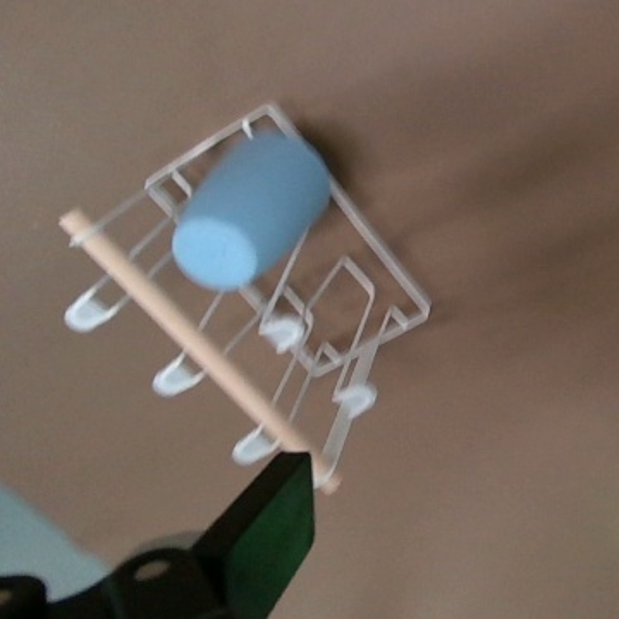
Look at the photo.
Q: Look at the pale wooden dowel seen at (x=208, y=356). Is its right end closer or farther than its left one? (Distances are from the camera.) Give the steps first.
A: Ends: right (x=338, y=486); left (x=66, y=214)
Axis, left to right (right, down, forward): (0.62, 0.73, 0.28)
Result: farther
